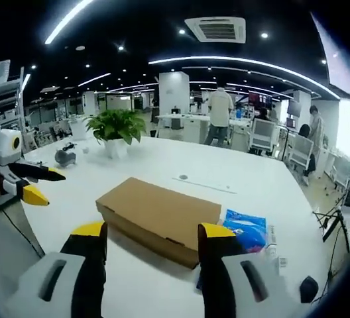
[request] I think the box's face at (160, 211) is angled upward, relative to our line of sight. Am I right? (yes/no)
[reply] yes
